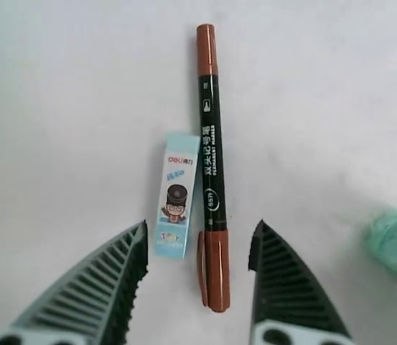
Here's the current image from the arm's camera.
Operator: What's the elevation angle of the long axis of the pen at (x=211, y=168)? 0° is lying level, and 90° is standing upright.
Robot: 0°.
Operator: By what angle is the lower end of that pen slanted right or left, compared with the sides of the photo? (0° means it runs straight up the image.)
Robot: Right by 2°.
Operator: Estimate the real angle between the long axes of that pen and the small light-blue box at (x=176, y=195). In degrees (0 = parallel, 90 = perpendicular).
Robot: 11°.
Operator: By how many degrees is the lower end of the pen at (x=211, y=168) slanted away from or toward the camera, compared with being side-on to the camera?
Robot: Toward by 1°.
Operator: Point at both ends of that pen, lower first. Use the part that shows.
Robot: (x=217, y=311) and (x=206, y=23)
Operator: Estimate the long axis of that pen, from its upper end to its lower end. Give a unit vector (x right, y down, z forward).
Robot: (0.04, 1.00, 0.00)
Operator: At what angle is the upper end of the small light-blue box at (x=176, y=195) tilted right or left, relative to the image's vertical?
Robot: Right by 8°.
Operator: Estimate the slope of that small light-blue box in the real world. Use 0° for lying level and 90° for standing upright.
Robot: 1°.
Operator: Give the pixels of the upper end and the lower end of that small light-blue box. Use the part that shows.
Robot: (x=185, y=134) and (x=167, y=257)
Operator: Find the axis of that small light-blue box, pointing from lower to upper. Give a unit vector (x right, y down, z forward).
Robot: (0.15, -0.99, -0.01)
